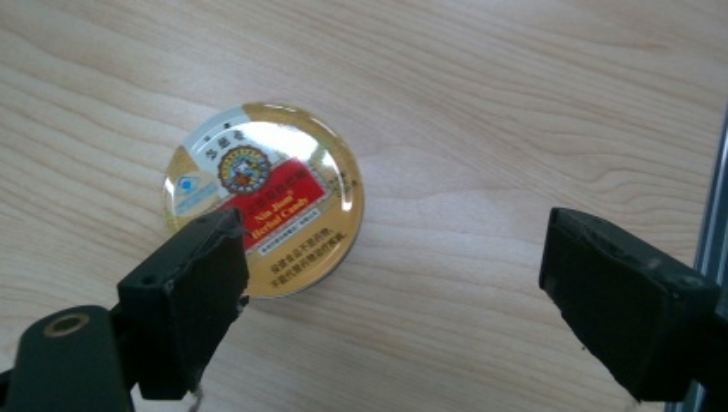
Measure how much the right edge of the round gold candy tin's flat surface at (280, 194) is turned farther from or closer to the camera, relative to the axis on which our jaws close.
Farther from the camera by 4 deg.
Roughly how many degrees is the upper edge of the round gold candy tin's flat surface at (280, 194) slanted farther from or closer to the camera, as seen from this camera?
Farther from the camera by 9 deg.
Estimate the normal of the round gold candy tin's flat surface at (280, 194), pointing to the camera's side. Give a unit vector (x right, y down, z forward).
[0.08, -0.13, -0.99]
